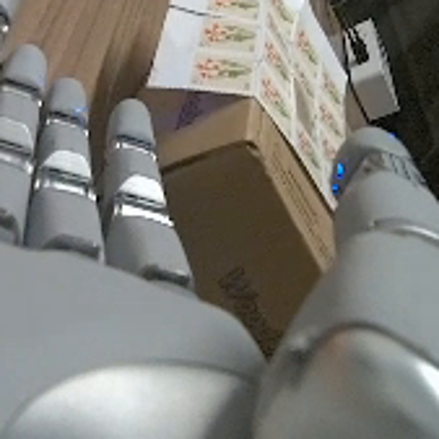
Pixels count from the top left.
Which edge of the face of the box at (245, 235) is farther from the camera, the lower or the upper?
The lower edge

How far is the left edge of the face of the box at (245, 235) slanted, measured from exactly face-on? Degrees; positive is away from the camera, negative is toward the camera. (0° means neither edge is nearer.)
5

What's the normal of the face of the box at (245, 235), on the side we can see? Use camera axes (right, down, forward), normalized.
[-0.11, 0.60, -0.79]

